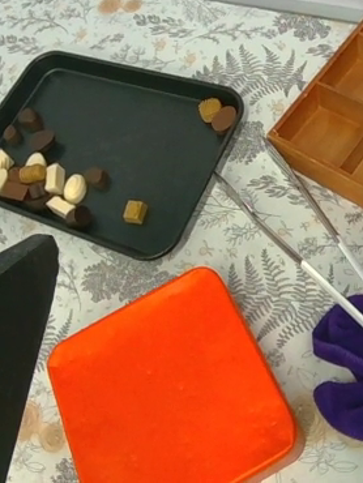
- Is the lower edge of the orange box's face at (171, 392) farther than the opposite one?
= No.
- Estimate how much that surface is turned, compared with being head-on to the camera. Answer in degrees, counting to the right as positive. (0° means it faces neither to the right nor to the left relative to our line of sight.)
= -18
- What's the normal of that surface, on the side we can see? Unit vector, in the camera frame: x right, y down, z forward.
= (-0.29, -0.39, -0.87)
